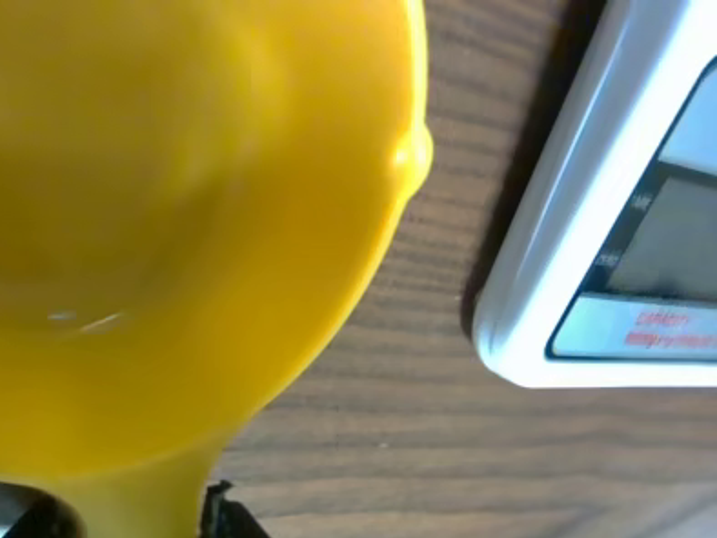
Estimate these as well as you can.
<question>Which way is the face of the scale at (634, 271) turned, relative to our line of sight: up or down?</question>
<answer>Down.</answer>
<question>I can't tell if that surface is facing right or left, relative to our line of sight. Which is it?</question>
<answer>Right.</answer>
